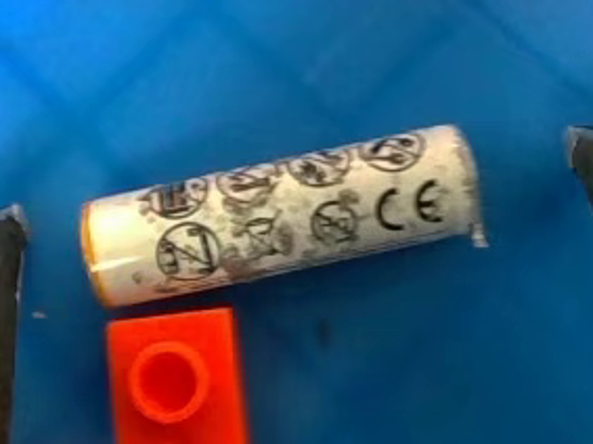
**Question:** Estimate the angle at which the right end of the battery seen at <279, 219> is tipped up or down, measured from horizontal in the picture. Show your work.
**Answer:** Ends: right <477, 174>; left <85, 262>
Result: up by 13°

